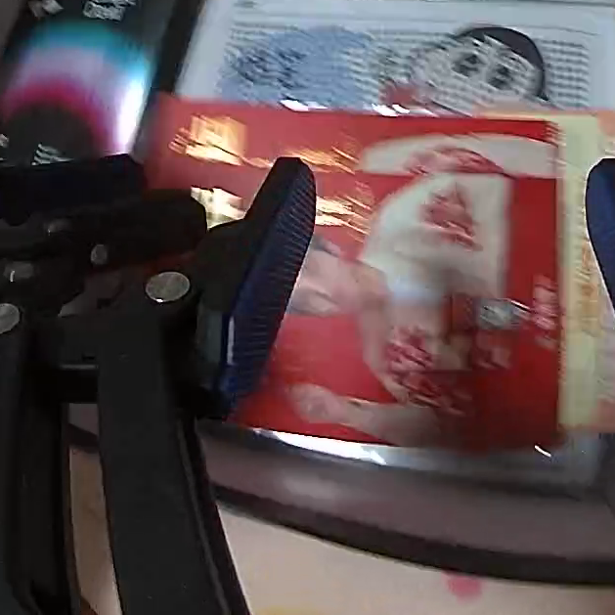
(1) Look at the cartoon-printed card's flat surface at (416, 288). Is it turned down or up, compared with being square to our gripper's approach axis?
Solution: up
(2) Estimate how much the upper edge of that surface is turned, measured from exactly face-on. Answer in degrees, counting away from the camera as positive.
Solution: 4
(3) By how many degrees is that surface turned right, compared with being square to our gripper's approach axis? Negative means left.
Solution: -6
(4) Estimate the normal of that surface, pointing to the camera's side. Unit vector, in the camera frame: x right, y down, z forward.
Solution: (-0.29, -0.04, -0.96)
